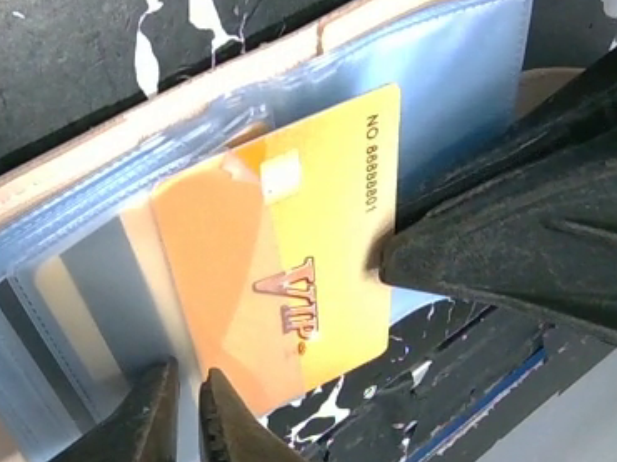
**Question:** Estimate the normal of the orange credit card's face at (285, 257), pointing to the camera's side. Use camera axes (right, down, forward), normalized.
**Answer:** x=0.54, y=0.51, z=-0.67

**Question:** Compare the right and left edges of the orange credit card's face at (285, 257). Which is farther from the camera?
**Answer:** right

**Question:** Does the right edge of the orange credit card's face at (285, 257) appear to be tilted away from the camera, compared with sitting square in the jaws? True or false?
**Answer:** true

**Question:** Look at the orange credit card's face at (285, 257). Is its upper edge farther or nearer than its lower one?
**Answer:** nearer

